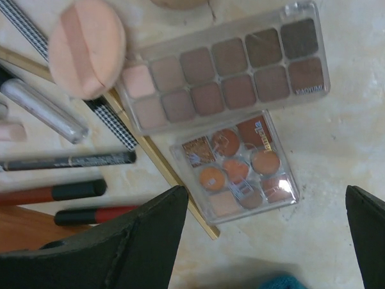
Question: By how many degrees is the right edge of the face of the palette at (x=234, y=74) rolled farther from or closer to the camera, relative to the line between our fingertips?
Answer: Closer to the camera by 10 deg

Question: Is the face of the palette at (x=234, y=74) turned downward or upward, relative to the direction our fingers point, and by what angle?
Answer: Upward by 31 deg

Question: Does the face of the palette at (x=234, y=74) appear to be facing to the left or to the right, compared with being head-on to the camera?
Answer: To the left

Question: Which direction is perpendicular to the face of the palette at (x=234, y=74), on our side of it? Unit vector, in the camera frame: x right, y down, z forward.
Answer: (-0.41, 0.28, -0.87)

